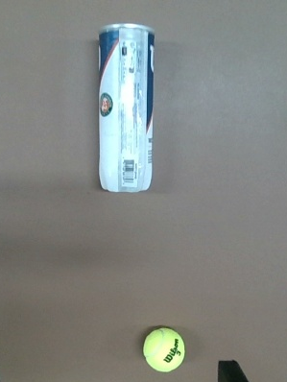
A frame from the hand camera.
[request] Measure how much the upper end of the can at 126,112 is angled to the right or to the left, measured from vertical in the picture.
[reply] 0°
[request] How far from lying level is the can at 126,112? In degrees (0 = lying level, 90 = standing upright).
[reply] 1°
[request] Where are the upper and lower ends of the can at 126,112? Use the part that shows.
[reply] 126,24 and 127,191
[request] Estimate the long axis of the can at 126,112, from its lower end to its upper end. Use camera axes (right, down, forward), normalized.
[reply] x=0.00, y=-0.99, z=-0.15
